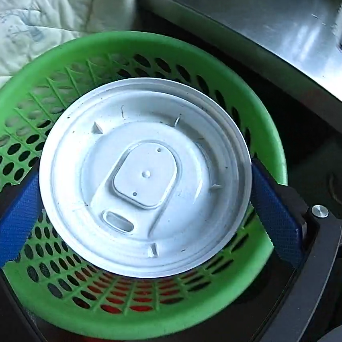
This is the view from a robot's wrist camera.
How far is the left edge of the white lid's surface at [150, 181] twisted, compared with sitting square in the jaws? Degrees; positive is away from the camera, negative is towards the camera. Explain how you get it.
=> Normal (right, down, forward): (0.10, -0.25, -0.96)
Line between the fingertips: (0.99, -0.01, 0.10)
Result: -1
